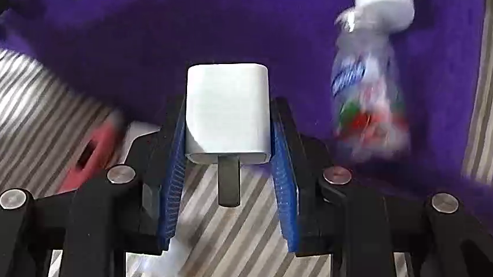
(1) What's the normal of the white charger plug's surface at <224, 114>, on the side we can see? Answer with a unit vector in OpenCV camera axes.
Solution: (-0.08, -0.15, -0.99)
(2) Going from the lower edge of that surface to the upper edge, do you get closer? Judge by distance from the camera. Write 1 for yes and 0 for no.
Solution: 0
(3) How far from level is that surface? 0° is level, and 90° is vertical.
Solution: 5 degrees
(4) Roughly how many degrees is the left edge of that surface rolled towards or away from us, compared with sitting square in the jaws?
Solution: Away from us by 8 degrees
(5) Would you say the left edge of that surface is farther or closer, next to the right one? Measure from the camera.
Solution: Farther
